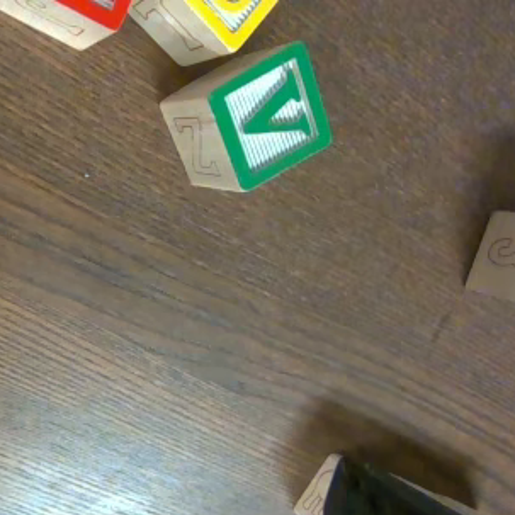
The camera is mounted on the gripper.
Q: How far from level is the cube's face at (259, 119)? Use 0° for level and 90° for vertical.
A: 0°.
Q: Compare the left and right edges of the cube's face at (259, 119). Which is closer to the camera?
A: The left edge.
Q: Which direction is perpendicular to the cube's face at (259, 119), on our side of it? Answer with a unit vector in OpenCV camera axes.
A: [0.54, 0.20, -0.82]
